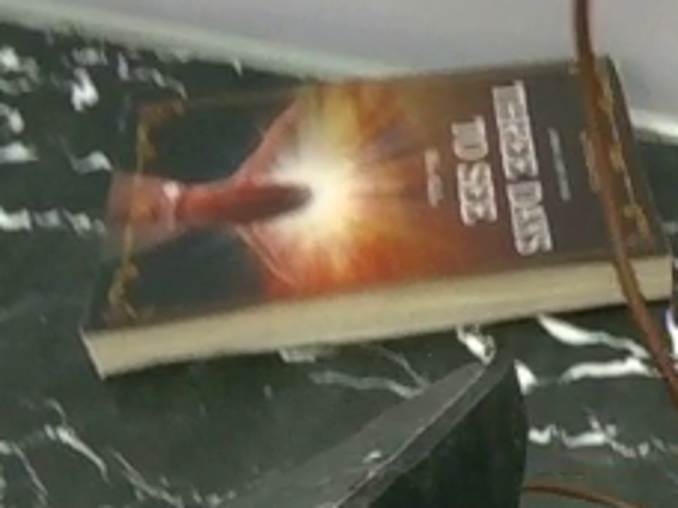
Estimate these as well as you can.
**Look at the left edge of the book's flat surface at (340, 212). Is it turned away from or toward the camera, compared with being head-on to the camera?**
Away

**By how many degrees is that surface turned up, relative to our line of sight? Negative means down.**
50

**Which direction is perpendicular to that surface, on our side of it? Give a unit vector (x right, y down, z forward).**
x=-0.16, y=-0.73, z=-0.66

